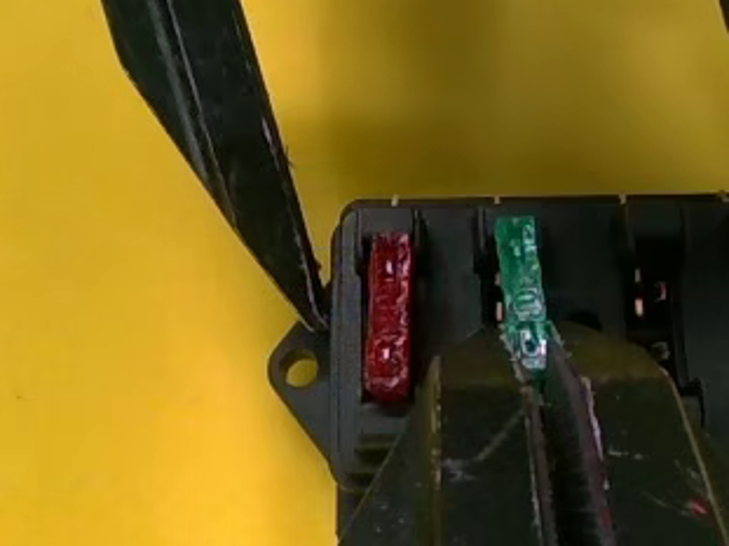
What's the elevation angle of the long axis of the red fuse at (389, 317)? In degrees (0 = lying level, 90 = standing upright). 1 degree.
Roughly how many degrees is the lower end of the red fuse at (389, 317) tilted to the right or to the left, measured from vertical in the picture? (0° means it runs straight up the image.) 3 degrees left.
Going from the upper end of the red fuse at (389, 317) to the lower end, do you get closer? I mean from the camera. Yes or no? Yes.
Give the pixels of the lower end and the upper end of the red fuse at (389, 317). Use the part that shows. (384, 402) and (393, 232)
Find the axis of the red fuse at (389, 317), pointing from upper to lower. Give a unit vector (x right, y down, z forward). [-0.06, 0.94, -0.32]
